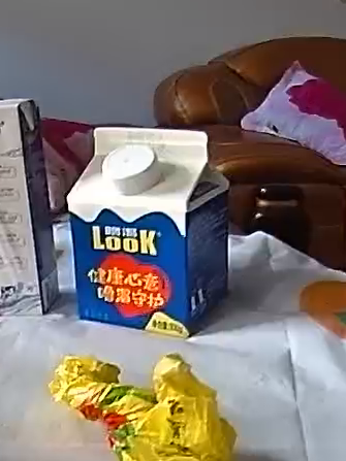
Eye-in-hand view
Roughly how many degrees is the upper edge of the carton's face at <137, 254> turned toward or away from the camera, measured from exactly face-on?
17° toward the camera
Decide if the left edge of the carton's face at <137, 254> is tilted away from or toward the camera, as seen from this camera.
away from the camera
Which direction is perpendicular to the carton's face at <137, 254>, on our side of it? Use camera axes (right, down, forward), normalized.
[-0.39, 0.23, -0.89]
